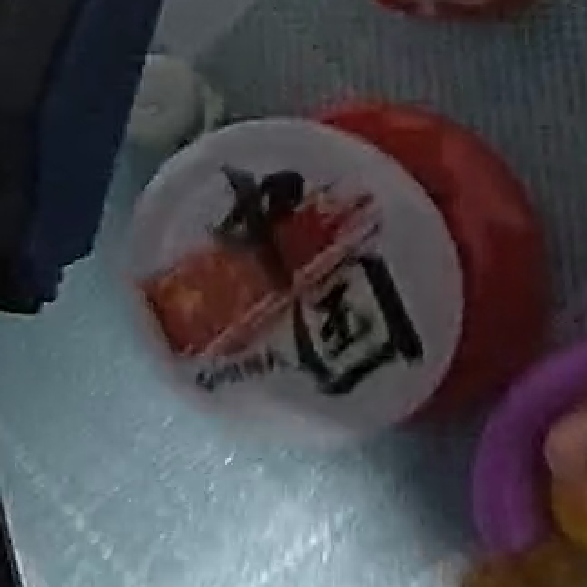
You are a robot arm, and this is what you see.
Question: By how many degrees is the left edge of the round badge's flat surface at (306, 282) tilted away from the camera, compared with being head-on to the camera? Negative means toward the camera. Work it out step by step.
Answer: Normal (right, down, forward): (-0.38, 0.10, -0.92)
Result: 22

